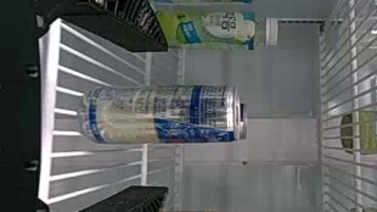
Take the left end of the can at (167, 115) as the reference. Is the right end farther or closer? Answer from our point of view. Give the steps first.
Ends: right (242, 111); left (78, 121)
Axis, left to right (right, down, forward): [0.96, -0.06, -0.26]
Result: closer

